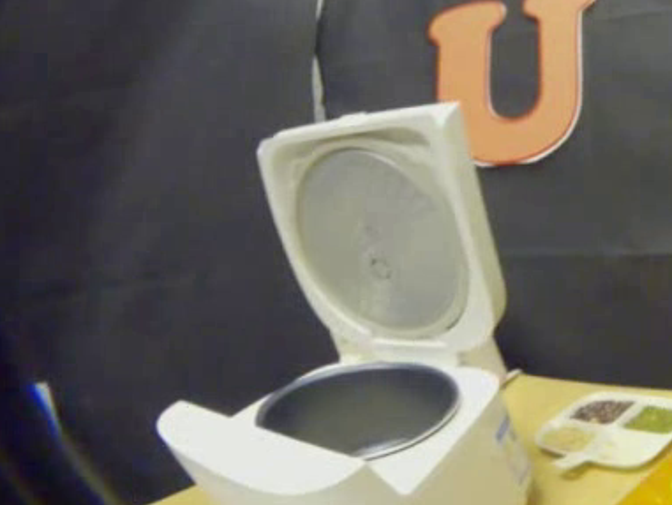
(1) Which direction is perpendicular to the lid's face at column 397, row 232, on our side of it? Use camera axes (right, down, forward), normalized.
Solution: (-0.65, 0.33, -0.69)
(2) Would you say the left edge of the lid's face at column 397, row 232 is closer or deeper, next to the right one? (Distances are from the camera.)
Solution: Deeper.
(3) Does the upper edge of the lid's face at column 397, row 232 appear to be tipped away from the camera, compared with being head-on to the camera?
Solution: No.
